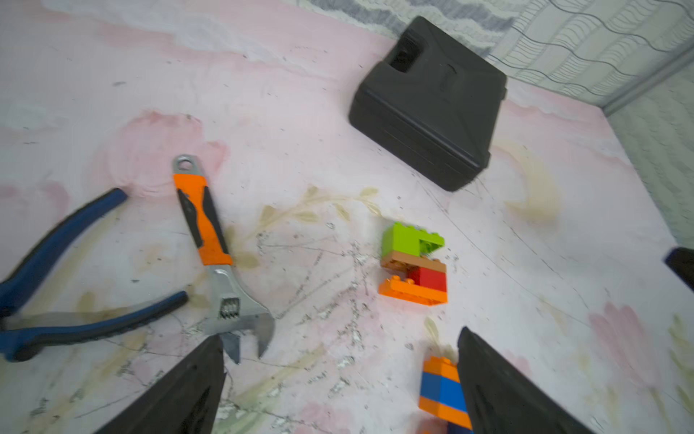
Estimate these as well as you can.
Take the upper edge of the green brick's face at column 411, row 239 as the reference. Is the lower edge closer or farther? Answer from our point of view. Closer
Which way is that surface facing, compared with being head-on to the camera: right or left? Right
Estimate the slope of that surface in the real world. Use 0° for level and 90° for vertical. 1 degree
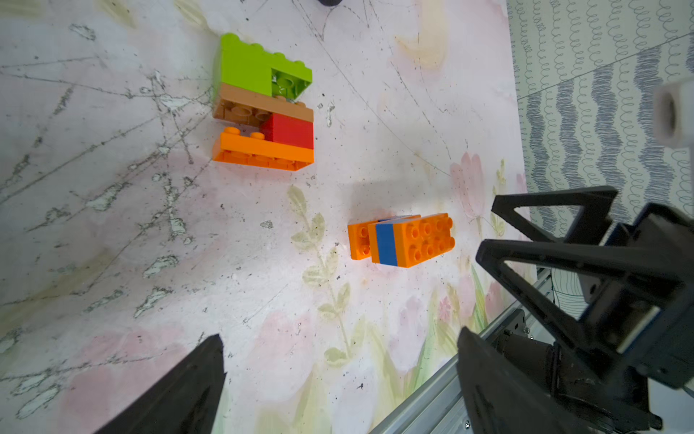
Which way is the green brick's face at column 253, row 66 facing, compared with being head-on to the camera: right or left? Right
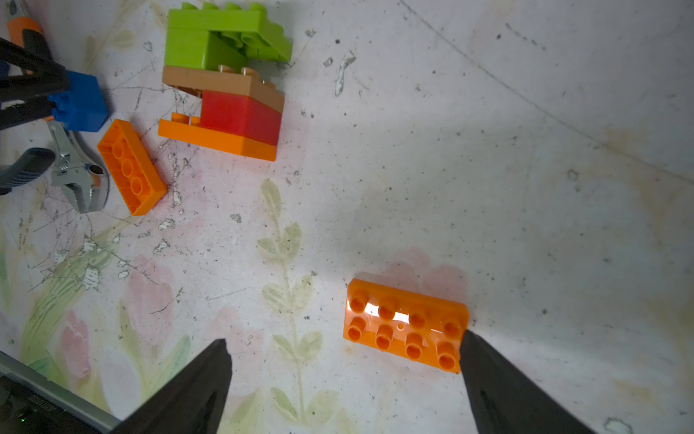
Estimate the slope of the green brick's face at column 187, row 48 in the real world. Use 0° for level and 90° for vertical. 1 degree
